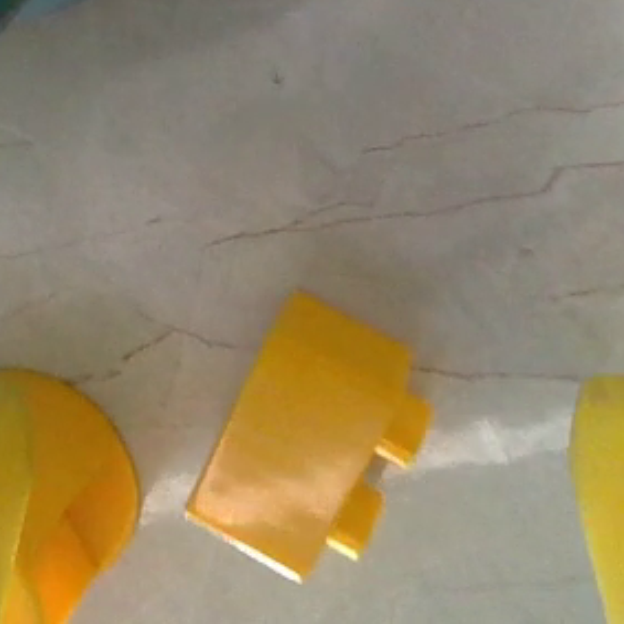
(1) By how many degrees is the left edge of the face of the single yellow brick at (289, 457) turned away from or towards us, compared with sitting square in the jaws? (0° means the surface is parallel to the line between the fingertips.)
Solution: 12 degrees away
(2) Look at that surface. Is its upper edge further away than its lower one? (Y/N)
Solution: N
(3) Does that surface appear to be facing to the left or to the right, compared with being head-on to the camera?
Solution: Left
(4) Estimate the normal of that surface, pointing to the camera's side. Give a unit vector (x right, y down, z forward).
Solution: [-0.19, 0.36, -0.91]
